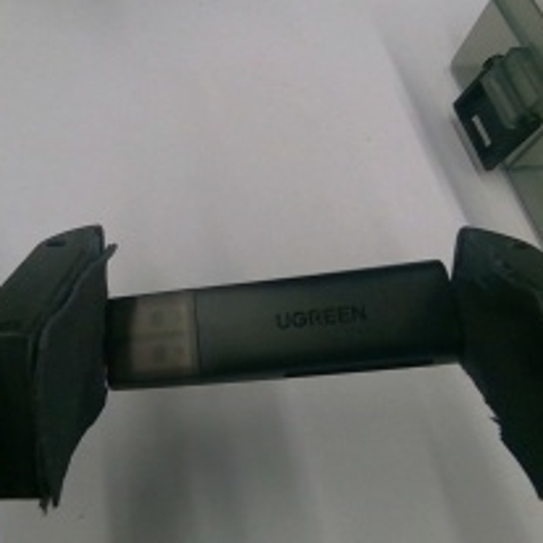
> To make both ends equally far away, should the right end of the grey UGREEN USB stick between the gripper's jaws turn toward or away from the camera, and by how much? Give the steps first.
Ends: right (457, 311); left (105, 348)
Axis, left to right (right, down, forward): (0.99, -0.11, 0.07)
Result: turn it toward the camera by 5°
